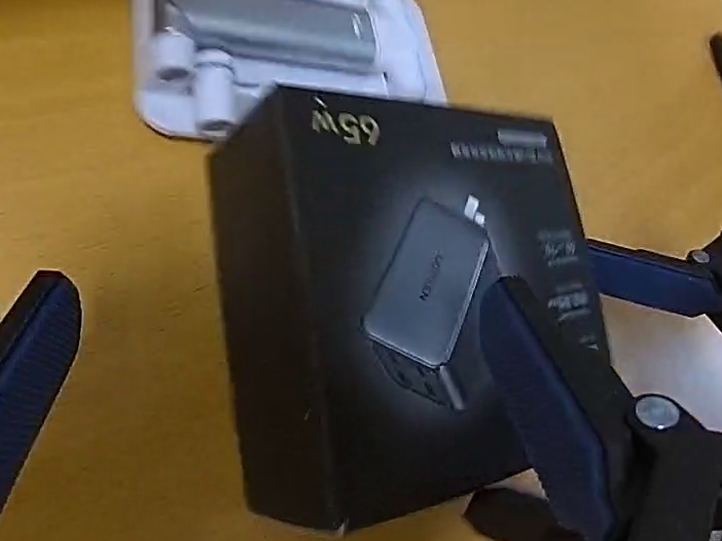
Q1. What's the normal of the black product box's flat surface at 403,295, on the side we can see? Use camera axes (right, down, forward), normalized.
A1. (0.54, -0.22, -0.81)

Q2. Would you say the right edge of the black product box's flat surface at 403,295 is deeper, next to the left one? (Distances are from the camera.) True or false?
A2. True

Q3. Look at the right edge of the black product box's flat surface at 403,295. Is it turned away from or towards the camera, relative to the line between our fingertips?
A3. Away from the camera

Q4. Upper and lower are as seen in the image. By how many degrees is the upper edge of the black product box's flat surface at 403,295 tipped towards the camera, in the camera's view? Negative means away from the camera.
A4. -14

